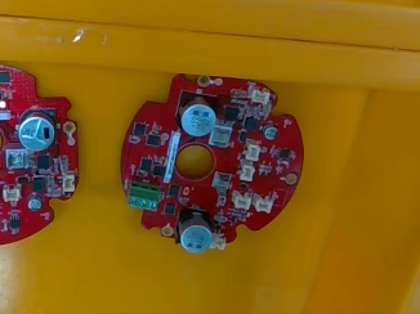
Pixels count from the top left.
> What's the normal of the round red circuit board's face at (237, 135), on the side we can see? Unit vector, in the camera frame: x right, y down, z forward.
x=0.11, y=0.38, z=-0.92
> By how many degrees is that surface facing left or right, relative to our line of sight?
10° right
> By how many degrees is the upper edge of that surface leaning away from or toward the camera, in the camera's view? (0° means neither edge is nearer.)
20° toward the camera
